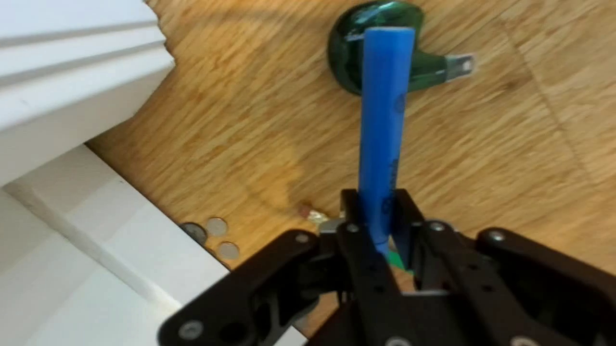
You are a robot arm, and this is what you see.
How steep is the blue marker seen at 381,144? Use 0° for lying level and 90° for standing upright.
1°

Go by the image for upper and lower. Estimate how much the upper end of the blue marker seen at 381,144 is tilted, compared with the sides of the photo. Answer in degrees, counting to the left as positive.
-4

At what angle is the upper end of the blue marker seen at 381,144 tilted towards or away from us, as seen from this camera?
24° towards us

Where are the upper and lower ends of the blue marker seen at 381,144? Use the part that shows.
389,27 and 374,253

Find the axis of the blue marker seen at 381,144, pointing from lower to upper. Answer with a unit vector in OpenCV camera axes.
x=-0.03, y=-0.89, z=-0.45

